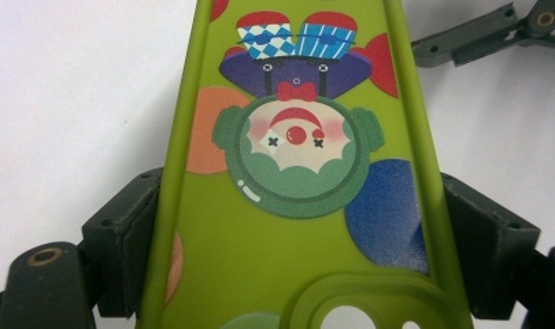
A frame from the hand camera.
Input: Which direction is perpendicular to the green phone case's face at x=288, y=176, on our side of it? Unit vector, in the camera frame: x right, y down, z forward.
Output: (0.01, -0.40, -0.92)
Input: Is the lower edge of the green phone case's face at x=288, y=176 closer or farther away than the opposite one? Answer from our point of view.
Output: Closer
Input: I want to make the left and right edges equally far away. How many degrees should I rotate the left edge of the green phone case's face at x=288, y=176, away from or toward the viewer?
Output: Turn it away from the viewer by 3°
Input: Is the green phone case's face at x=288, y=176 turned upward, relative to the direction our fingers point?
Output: Yep
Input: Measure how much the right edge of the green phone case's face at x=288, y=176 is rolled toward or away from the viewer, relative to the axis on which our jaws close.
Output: Toward by 2°
